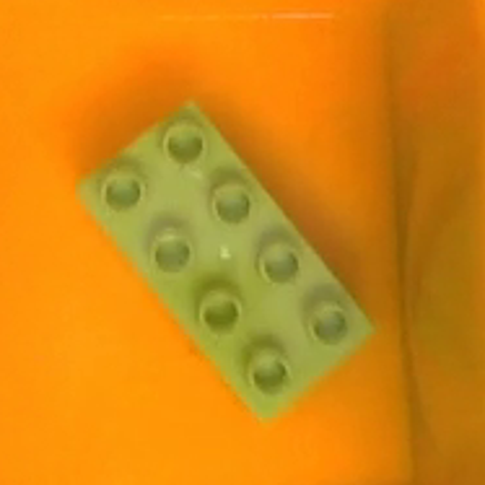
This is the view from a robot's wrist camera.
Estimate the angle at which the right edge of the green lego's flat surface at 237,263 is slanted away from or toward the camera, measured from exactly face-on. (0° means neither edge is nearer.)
3 deg away
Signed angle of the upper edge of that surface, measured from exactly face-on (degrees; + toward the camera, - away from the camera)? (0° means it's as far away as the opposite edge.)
-2
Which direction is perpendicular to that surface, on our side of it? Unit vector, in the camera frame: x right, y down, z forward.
x=0.06, y=-0.05, z=-1.00
